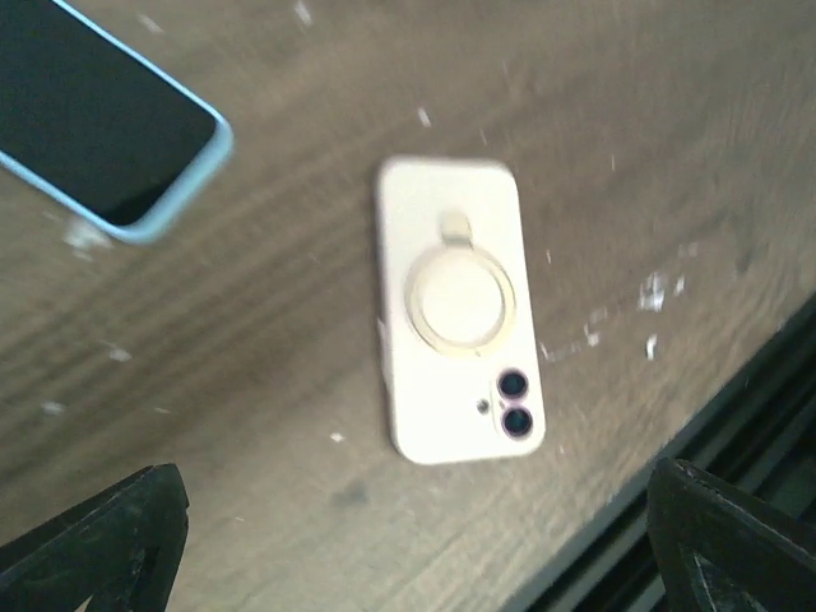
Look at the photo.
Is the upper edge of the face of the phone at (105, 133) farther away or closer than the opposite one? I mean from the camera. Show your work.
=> Normal (right, down, forward): [0.23, -0.18, -0.96]
Result: farther away
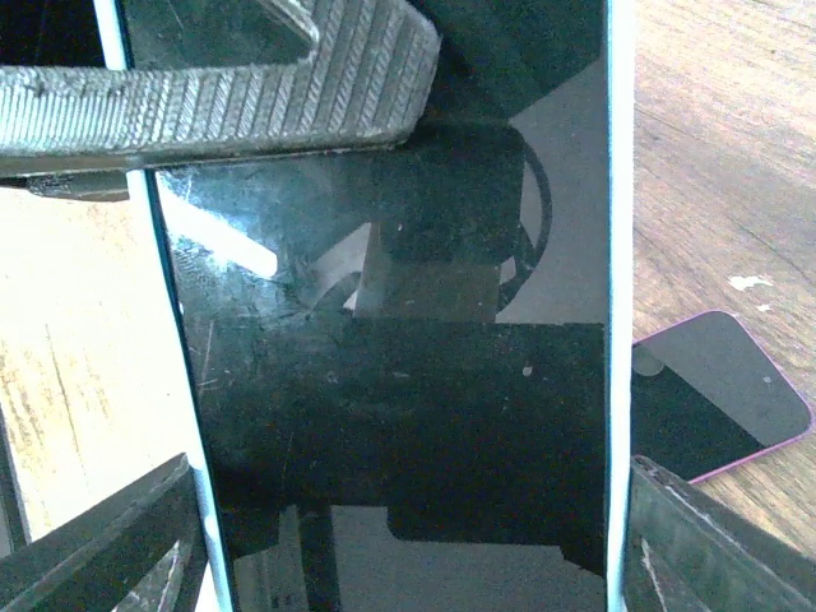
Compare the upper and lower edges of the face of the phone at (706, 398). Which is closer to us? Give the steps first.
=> Normal (right, down, forward): [-0.24, -0.44, -0.86]
Result: lower
